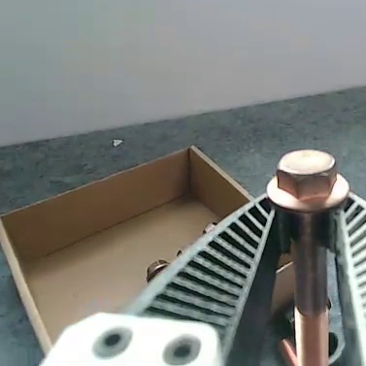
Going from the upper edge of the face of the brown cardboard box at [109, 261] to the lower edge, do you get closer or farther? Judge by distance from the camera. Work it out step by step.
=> Normal (right, down, forward): x=-0.06, y=-0.78, z=-0.63
Result: closer
